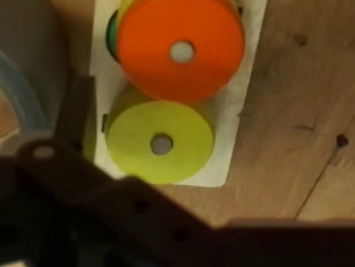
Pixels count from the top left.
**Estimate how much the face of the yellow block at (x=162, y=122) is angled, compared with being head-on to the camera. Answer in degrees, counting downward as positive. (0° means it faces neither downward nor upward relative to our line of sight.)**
36

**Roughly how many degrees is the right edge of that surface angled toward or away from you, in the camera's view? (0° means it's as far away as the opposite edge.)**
1° away

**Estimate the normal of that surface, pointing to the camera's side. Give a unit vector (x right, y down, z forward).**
[0.03, 0.60, -0.80]

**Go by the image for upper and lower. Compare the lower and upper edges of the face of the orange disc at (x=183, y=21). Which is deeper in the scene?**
lower

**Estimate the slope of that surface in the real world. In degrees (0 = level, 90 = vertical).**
3°

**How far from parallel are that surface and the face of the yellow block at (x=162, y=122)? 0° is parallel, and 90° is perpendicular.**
2°

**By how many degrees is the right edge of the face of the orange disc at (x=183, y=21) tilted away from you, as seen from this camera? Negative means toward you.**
2

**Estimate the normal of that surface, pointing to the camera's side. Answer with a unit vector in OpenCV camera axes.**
[0.01, 0.58, -0.82]

